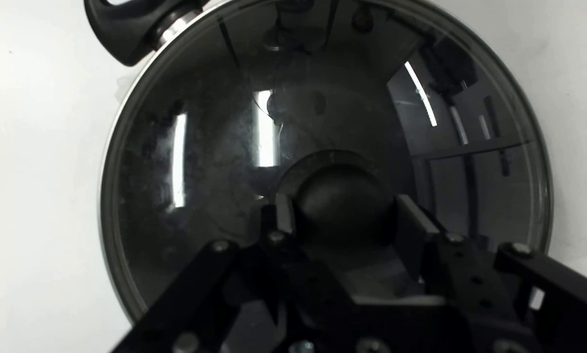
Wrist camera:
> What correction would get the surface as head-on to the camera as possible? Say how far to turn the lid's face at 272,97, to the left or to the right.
Turn it to the left by 1 degree.
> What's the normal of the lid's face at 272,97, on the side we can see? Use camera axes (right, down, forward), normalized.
(0.08, 0.03, -1.00)
